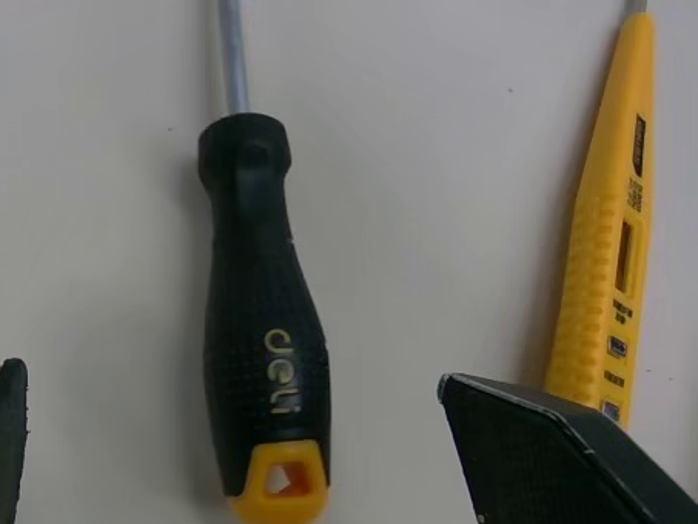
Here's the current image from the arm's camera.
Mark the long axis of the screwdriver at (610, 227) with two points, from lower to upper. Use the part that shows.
(583, 420) and (642, 1)
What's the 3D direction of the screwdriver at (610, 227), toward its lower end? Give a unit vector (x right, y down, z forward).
(-0.21, 0.87, -0.45)
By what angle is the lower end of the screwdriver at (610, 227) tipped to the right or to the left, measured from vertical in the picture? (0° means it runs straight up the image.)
8 deg to the left
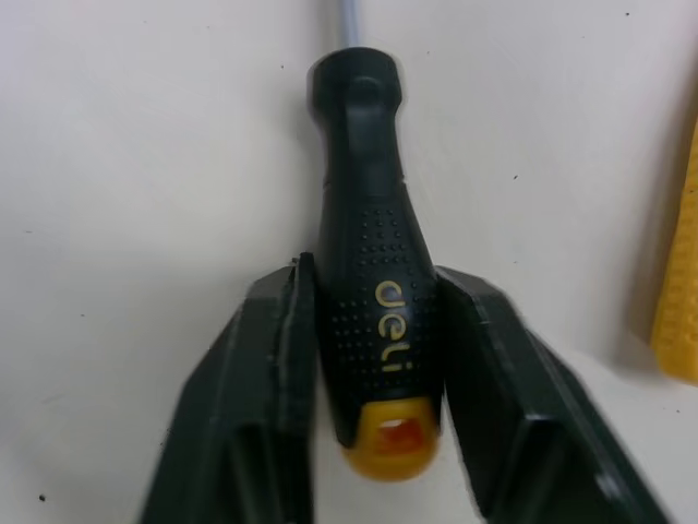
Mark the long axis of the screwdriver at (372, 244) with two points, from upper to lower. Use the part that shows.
(344, 0) and (398, 480)
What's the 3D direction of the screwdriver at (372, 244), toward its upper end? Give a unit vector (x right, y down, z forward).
(-0.09, -0.97, 0.23)
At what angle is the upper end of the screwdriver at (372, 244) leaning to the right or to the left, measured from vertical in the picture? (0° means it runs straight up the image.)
6 deg to the left
